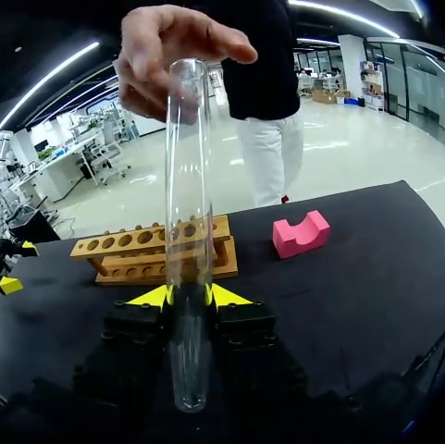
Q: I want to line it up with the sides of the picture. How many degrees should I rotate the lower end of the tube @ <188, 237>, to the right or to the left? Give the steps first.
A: Ends: lower <192, 412>; upper <188, 59>
Result: Turn it 1° left
